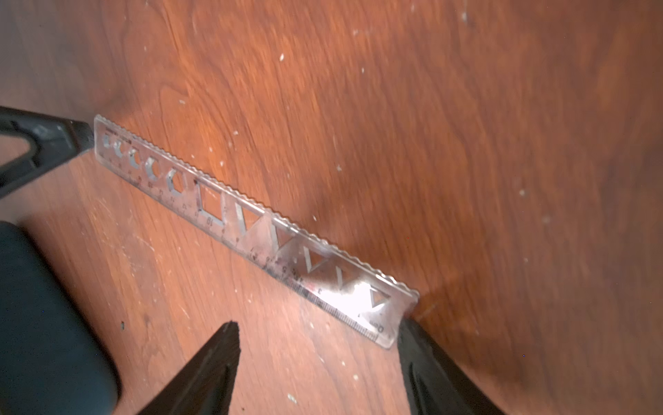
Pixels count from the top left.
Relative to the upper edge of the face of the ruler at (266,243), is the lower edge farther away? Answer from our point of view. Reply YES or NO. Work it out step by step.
Normal (right, down, forward): [-0.36, 0.21, -0.91]
Result: YES
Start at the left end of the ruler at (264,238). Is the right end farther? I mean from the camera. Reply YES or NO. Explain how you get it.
Ends: right (407,328); left (87,127)
Axis, left to right (right, down, forward): [0.87, 0.43, -0.25]
Result: NO
